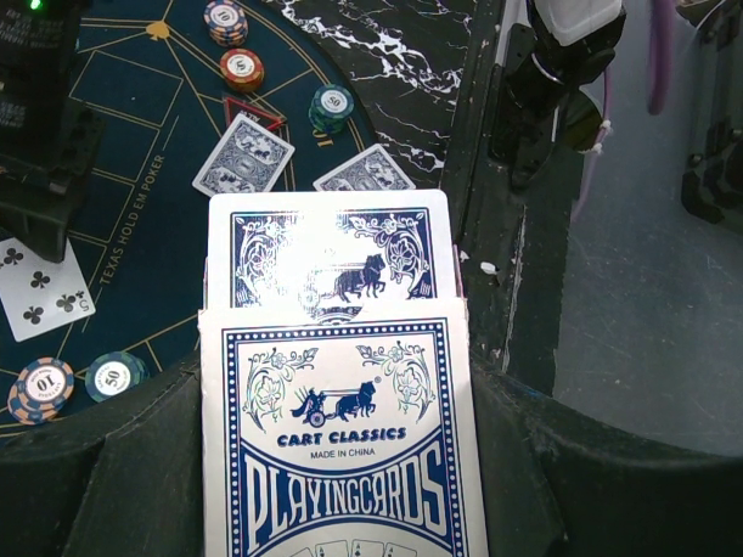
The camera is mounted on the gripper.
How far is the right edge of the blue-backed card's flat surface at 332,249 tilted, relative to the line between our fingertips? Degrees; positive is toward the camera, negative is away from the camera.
-2
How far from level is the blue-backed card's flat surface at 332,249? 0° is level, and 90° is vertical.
9°.
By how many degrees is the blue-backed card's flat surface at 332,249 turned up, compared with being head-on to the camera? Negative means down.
21
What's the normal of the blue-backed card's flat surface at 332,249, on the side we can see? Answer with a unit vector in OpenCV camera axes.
x=0.10, y=-0.31, z=-0.95
